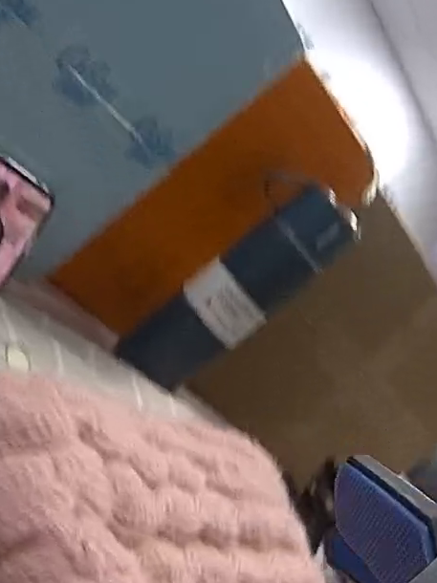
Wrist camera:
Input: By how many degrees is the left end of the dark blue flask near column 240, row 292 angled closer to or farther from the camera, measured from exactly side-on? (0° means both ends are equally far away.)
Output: Farther from the camera by 4 deg
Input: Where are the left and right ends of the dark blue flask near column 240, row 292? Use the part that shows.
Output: column 137, row 381 and column 342, row 203
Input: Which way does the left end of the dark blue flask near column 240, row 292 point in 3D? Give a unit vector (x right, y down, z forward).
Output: x=-0.75, y=0.65, z=0.10
